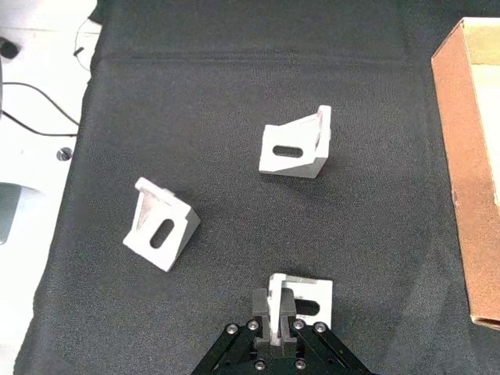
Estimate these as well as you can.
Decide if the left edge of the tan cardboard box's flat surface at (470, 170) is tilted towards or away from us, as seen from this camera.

Away

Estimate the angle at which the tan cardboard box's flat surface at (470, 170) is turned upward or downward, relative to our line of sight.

5° up

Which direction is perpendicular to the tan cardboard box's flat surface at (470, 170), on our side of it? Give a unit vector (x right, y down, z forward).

[-1.00, -0.03, 0.03]

